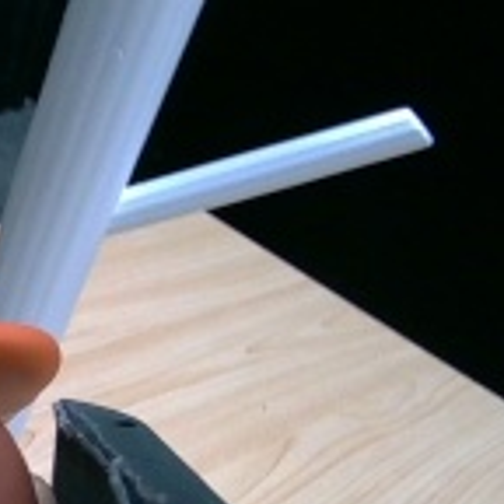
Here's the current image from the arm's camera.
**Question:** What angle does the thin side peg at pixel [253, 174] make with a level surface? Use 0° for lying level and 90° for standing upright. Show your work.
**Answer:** Ends: left [107, 215]; right [430, 125]
Axis, right to left (right, down, forward): [-0.98, 0.20, 0.00]
Up: [0.40, -0.83, -0.40]
Result: 34°

